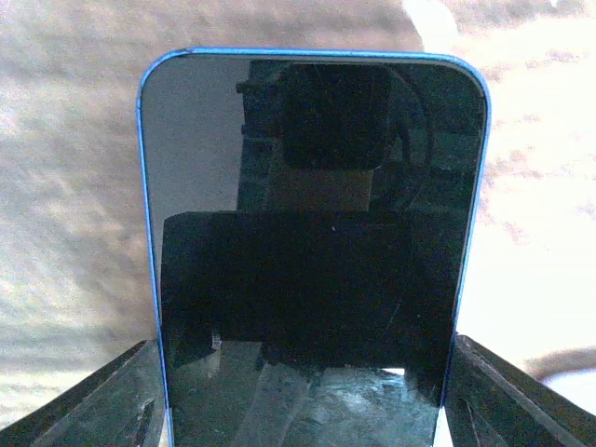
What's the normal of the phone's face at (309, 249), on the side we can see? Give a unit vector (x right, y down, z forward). (-0.01, 0.27, -0.96)
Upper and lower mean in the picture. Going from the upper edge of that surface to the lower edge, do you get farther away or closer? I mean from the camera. farther away
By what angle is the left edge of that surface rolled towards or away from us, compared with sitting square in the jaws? 0 degrees
